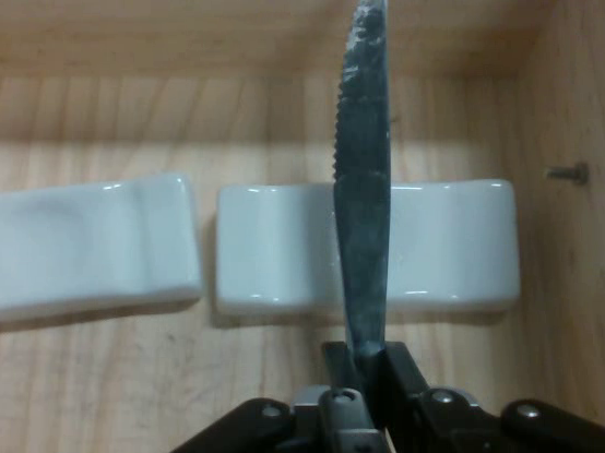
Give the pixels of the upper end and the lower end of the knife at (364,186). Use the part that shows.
(364,0) and (366,361)
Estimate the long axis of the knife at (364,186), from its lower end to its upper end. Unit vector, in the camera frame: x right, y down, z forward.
x=-0.01, y=-1.00, z=0.07
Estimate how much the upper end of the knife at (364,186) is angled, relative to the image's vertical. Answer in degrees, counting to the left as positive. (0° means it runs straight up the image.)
0
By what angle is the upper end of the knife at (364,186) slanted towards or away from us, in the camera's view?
away by 8 degrees
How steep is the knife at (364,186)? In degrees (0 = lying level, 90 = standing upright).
17 degrees
